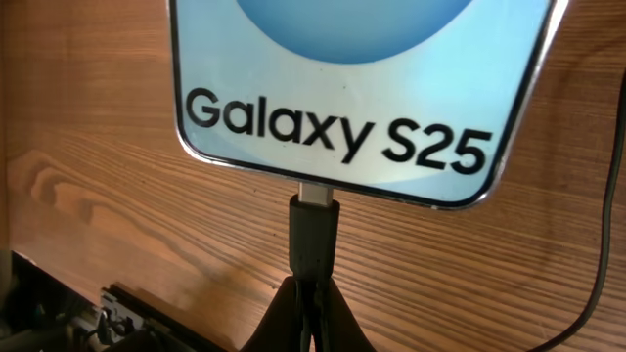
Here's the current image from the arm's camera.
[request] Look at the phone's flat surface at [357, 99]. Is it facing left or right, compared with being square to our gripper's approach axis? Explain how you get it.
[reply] Normal (right, down, forward): (-0.24, 0.31, -0.92)
Fingers: (0.00, -0.42, 0.91)
Result: Left.
